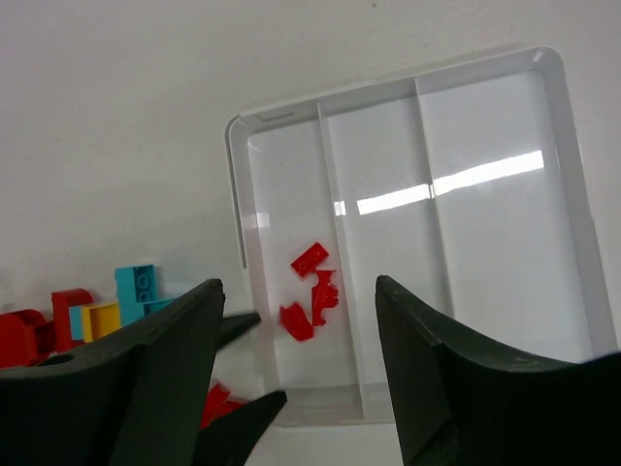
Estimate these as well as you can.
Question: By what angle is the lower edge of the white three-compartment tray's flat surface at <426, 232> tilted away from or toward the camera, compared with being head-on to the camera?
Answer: toward by 2 deg

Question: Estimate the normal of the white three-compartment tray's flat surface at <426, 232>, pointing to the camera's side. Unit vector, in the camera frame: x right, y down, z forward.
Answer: [-0.24, -0.03, -0.97]

